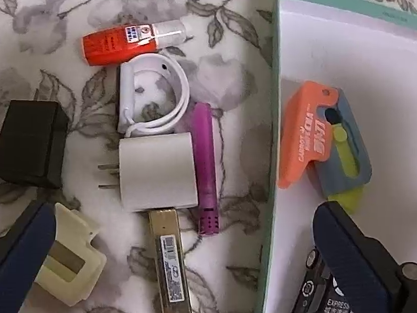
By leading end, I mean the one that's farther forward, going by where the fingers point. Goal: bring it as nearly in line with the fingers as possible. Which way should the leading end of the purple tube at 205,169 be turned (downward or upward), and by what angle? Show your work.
Ends: upper 199,102; lower 210,235
Axis, lower to upper (right, down, forward): (-0.08, -0.95, 0.31)
Fingers: (-0.09, -0.39, 0.92)
Result: turn it down by 49°
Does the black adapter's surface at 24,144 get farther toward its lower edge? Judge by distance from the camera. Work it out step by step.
Normal (right, down, forward): (0.08, -0.35, -0.93)
Result: nope
